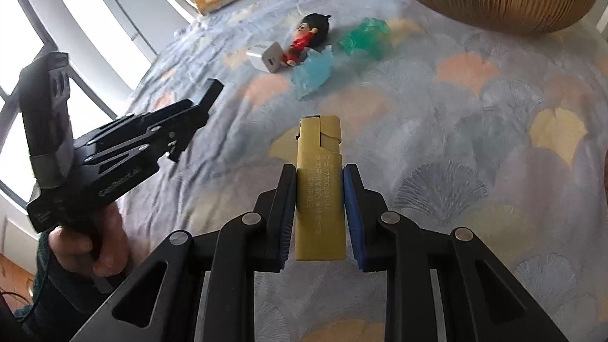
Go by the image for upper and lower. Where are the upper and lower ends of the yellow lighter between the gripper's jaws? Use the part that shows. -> (320, 115) and (320, 260)
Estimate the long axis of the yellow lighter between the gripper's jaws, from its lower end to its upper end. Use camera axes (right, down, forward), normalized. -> (0.03, -0.92, 0.39)
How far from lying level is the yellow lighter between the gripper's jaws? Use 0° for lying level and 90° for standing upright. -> 3 deg
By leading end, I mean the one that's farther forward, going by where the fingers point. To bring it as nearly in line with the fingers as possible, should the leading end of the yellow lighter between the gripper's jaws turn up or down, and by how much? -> turn it 38 deg down
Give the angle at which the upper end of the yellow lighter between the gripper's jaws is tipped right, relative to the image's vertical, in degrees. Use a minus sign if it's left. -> 0
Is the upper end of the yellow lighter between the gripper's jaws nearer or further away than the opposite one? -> further away
